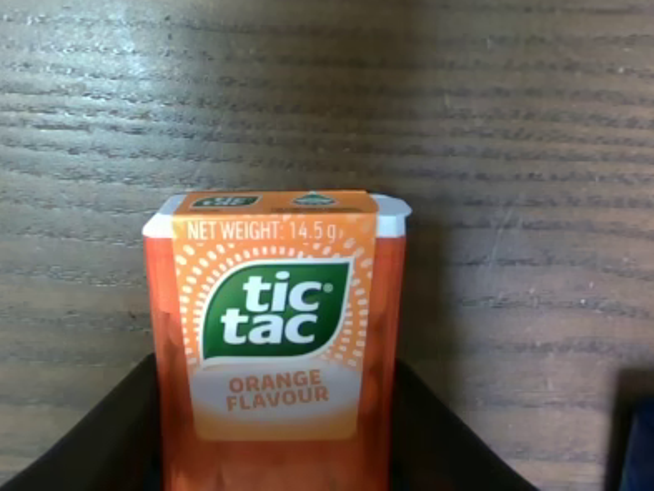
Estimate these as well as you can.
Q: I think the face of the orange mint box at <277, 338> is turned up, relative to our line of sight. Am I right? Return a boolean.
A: False
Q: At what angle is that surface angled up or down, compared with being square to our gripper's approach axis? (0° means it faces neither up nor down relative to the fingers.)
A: 19° up.
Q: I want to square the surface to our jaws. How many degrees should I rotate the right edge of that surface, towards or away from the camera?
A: Turn it 3° towards the camera.
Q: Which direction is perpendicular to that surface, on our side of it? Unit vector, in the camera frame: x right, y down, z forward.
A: (0.11, 0.23, -0.97)
